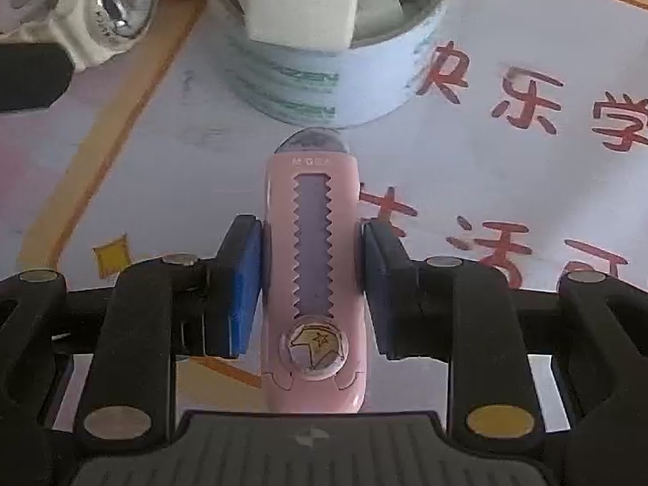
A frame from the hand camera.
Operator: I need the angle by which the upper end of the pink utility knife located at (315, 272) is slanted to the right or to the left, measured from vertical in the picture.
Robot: 1 degree left.
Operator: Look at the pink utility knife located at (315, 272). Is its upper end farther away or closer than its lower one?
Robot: Farther away.
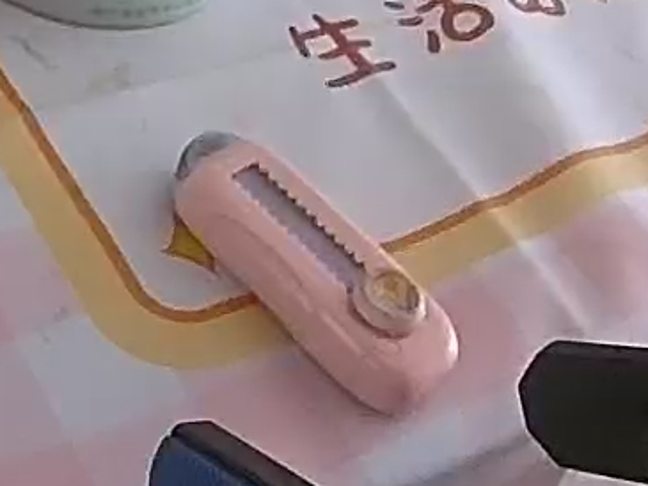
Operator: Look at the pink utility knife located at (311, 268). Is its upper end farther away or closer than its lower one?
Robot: Farther away.
